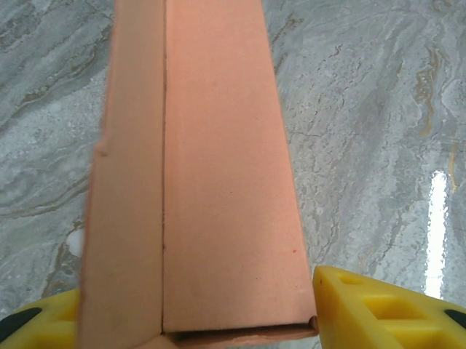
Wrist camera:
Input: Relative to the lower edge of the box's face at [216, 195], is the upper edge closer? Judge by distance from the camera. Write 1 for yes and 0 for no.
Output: 0
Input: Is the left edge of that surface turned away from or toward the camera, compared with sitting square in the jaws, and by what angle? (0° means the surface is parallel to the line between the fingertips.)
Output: 0 degrees
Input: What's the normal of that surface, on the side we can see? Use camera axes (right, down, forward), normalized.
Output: (-0.03, -0.37, -0.93)
